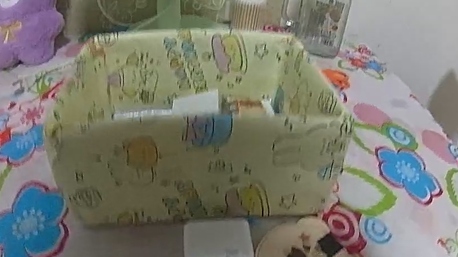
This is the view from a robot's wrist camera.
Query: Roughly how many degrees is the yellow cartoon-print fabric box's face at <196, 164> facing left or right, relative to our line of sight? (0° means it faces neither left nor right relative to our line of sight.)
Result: 6° right
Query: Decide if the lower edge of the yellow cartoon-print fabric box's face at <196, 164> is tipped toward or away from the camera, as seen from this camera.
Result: Away
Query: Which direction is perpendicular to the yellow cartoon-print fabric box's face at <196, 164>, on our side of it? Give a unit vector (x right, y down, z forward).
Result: (0.13, 0.63, -0.77)
